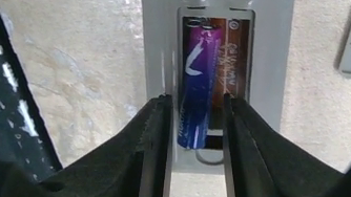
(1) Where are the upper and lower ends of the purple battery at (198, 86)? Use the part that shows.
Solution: (205, 26) and (190, 148)
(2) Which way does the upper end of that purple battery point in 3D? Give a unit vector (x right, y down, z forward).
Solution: x=0.10, y=-0.88, z=-0.46
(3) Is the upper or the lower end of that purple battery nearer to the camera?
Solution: Upper.
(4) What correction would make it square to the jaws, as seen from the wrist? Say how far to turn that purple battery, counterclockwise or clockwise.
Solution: Turn it 8 deg CCW.
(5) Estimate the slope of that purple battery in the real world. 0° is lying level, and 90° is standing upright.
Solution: 12 deg.
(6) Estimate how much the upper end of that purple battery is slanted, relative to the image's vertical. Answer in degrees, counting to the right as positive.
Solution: 7
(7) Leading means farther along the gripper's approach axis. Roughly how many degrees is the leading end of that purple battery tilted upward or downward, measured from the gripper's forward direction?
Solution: 59 deg up.
